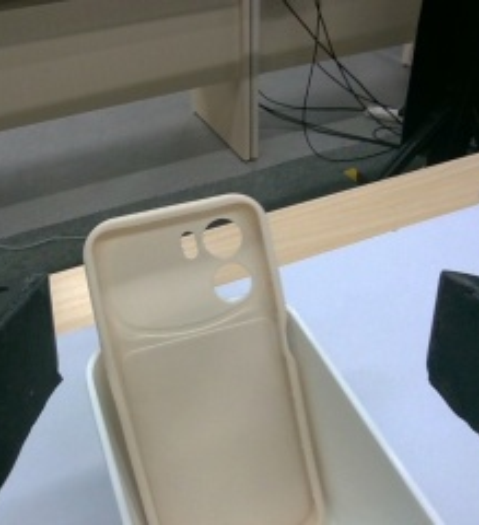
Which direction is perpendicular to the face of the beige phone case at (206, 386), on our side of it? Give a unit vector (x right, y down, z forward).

[0.24, 0.01, -0.97]

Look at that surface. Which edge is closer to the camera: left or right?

Left.

